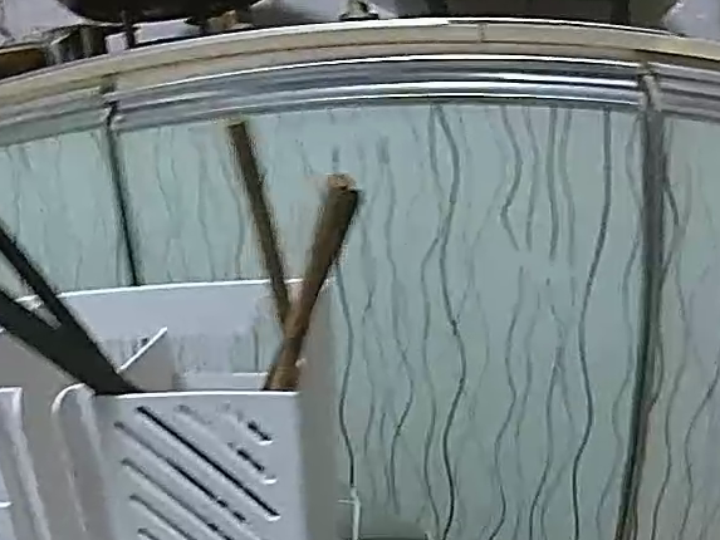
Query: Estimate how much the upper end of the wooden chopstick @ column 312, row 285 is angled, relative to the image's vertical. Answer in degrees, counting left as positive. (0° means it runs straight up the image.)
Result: -19
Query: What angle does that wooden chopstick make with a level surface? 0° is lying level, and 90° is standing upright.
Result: 58°
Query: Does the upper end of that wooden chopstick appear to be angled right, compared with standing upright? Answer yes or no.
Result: yes
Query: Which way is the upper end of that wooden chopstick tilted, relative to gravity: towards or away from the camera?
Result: towards
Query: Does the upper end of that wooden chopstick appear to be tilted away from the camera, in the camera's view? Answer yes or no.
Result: no
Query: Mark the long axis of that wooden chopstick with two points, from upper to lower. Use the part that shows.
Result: column 349, row 177 and column 275, row 393
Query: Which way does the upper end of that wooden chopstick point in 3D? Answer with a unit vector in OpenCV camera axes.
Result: [0.30, -0.74, -0.60]
